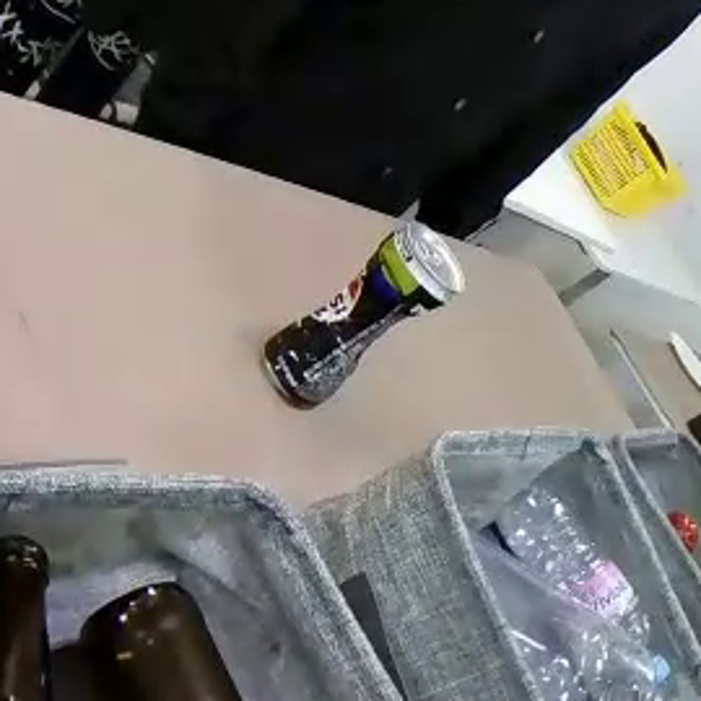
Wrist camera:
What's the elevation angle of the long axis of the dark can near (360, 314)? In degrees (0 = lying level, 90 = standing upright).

87 deg

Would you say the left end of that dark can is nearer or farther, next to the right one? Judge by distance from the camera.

Farther

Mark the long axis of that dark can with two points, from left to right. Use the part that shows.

(277, 391) and (446, 241)

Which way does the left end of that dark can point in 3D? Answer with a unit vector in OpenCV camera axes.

(-0.70, 0.60, 0.39)

